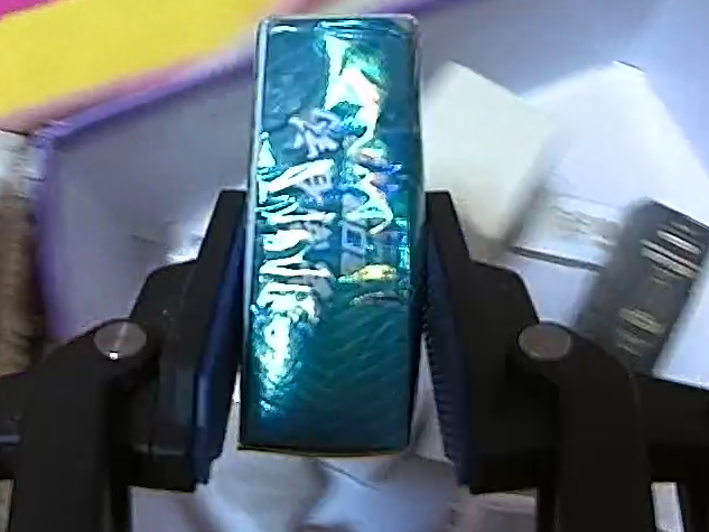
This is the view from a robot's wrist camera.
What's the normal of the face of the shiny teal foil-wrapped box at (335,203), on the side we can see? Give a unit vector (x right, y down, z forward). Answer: x=0.00, y=-0.17, z=-0.99
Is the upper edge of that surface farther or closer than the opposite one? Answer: farther
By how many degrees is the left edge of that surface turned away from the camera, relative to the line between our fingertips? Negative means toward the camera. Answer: 1
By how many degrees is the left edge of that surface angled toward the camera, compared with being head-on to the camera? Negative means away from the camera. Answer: -1
